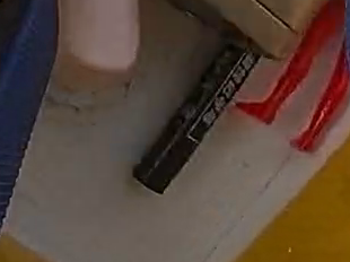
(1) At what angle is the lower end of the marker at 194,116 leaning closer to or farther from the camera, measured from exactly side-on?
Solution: 3 degrees farther from the camera
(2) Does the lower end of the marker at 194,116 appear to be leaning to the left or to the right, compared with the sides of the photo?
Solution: To the left
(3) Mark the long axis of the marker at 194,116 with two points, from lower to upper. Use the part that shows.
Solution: 143,187 and 244,44
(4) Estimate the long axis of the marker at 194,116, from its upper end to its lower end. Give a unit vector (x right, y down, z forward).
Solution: [-0.56, 0.82, 0.09]
